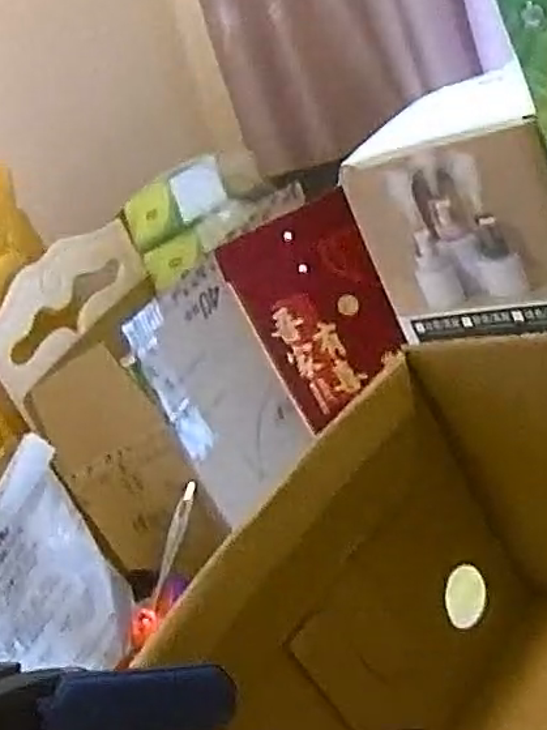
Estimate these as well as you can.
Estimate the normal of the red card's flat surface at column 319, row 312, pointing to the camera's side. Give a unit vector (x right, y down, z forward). [-0.38, 0.54, -0.75]
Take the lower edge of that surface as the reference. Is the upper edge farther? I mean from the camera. No
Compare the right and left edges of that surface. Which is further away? Left
